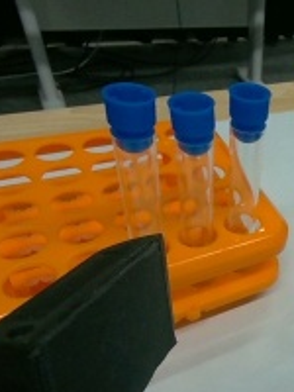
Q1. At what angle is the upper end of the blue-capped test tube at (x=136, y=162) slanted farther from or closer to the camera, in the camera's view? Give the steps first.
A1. Ends: upper (x=128, y=83); lower (x=145, y=235)
Axis, lower to upper (right, down, forward): [-0.06, -0.73, -0.68]
Result: closer by 40°

